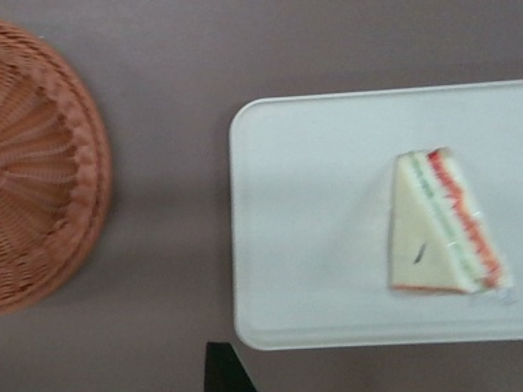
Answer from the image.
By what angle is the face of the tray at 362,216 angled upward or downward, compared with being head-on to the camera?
15 deg down
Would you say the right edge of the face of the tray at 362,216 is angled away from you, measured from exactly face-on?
yes
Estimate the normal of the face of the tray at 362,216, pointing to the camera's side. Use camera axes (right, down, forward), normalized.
x=0.24, y=0.21, z=-0.95
